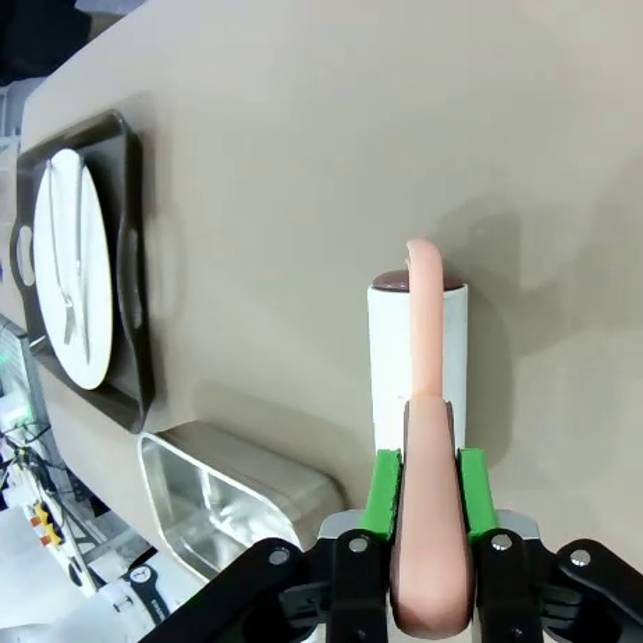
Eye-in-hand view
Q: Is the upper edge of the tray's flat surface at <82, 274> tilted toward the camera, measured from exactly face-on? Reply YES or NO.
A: YES
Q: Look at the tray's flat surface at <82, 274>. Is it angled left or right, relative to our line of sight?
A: left
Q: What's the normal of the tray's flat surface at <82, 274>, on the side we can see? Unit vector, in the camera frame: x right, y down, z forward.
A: [-0.67, 0.23, -0.71]
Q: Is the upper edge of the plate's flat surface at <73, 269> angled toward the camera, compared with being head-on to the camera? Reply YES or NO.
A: YES
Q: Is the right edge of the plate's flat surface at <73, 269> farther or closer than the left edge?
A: closer
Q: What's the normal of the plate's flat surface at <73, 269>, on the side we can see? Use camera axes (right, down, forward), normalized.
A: [-0.67, 0.24, -0.70]
